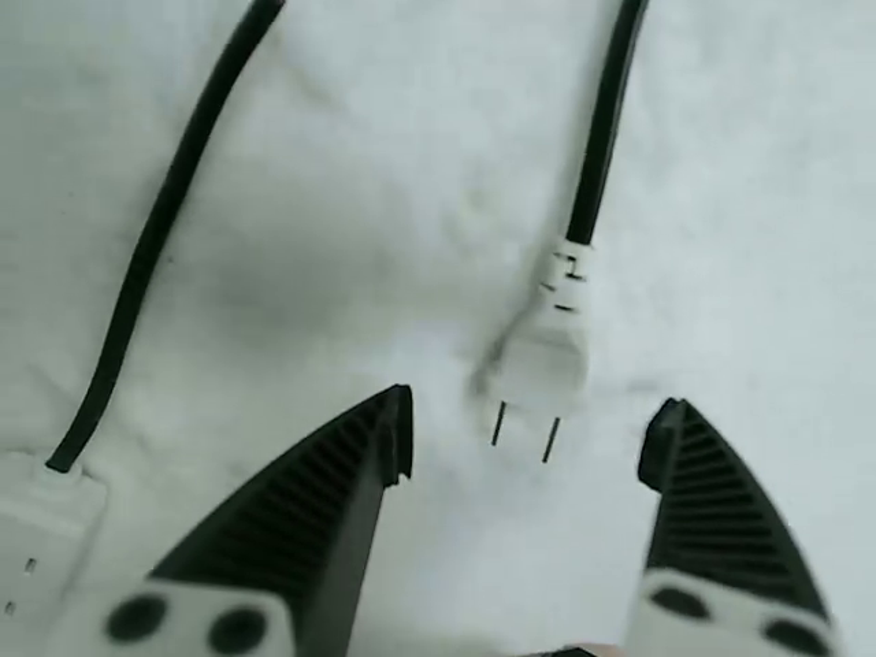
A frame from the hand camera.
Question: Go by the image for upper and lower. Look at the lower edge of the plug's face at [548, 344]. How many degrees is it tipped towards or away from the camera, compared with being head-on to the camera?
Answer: Away from the camera by 33°.

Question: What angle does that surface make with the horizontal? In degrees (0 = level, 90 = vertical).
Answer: 0°.

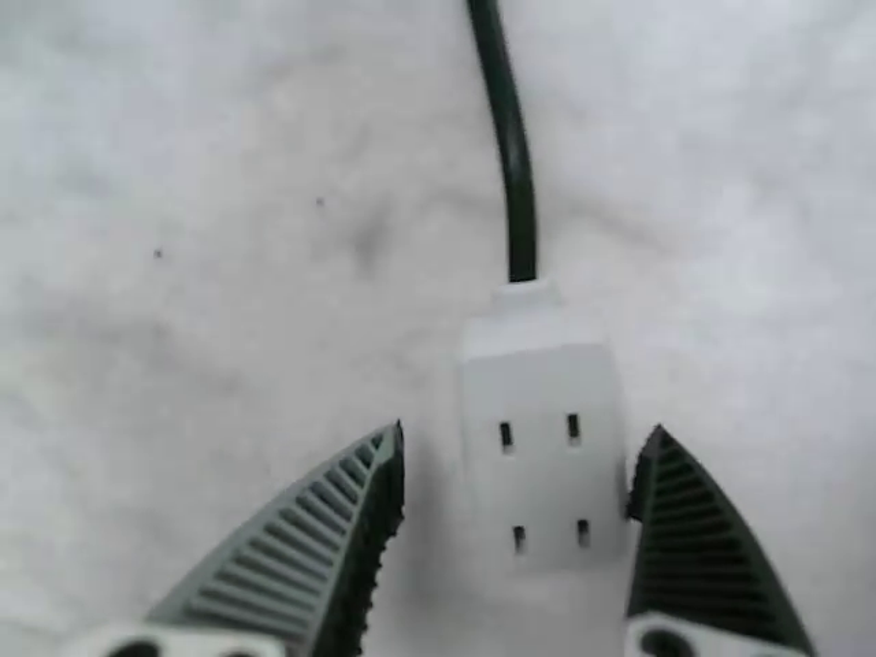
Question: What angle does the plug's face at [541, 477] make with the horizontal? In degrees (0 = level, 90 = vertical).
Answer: 5°.

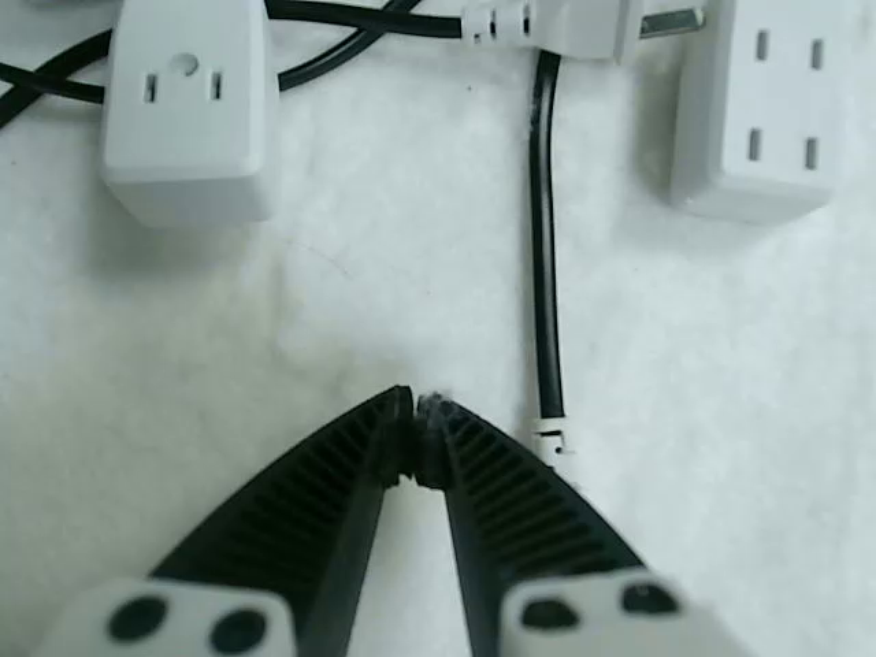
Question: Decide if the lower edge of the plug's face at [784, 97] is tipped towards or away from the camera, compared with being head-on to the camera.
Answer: Towards the camera.

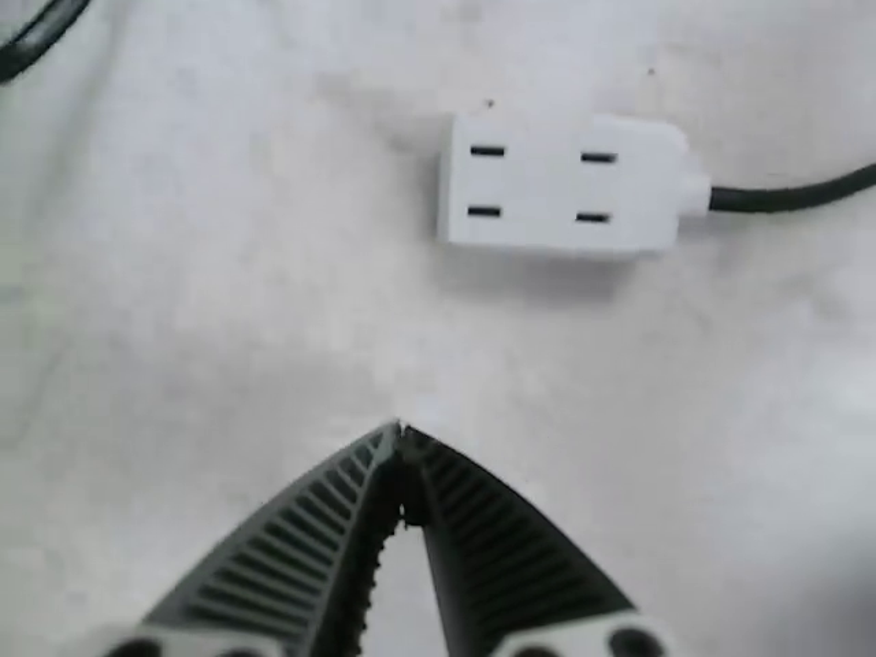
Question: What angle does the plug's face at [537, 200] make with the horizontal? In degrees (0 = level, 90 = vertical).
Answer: 9°.

